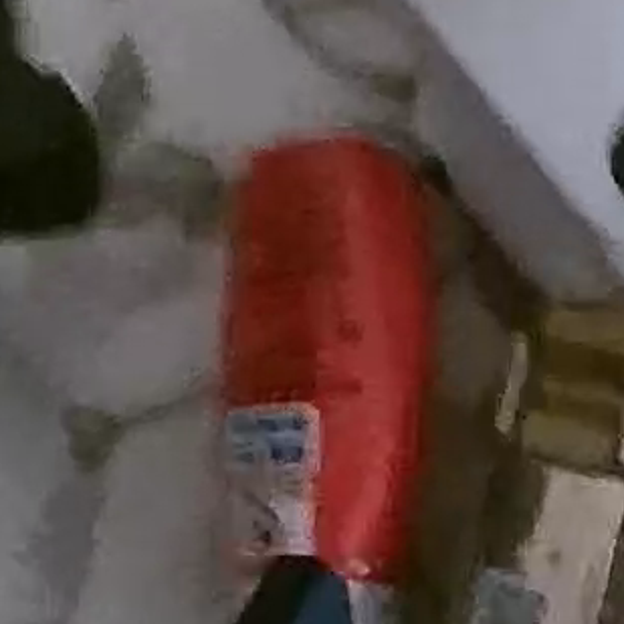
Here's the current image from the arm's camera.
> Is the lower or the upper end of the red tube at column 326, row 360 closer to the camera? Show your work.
Ends: lower column 320, row 585; upper column 338, row 135
Axis, upper to lower (right, down, forward): [-0.05, 0.97, -0.24]
Result: Lower
